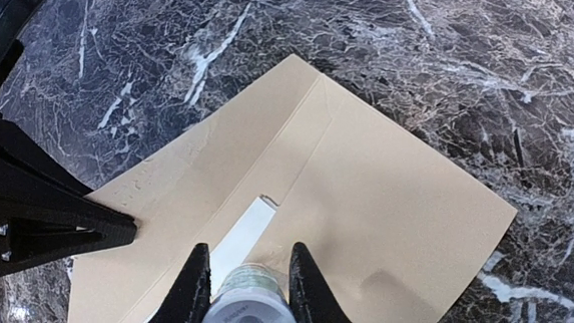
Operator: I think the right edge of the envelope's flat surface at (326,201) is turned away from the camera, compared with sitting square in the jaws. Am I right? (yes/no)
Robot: No.
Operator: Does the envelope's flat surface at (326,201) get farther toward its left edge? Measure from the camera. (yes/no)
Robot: Yes.
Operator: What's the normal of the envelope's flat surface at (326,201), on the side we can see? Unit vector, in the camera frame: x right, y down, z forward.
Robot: [-0.26, -0.19, -0.94]
